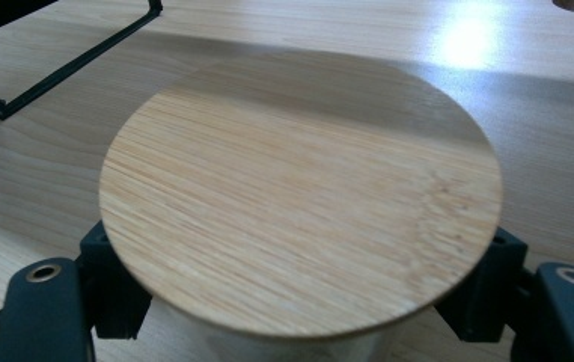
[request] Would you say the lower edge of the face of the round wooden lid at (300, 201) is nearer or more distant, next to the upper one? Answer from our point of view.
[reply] nearer
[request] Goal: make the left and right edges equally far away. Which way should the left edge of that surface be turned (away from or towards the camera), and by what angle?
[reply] turn it 4 deg away from the camera
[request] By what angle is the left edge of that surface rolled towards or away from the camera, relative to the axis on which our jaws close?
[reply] 3 deg away
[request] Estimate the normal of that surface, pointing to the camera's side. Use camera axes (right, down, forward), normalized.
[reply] [0.03, -0.66, -0.75]
